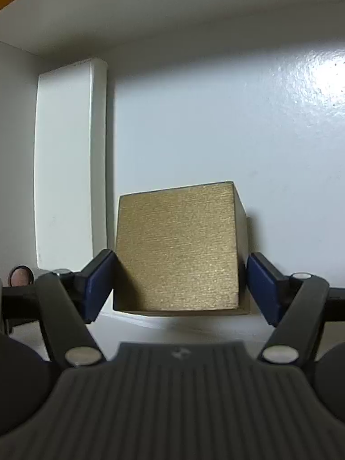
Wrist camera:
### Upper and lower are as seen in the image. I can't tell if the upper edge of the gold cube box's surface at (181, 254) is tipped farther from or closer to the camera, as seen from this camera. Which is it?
farther

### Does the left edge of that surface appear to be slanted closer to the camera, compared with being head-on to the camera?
nope

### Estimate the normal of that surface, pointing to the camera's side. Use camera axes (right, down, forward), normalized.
x=-0.34, y=-0.30, z=-0.89

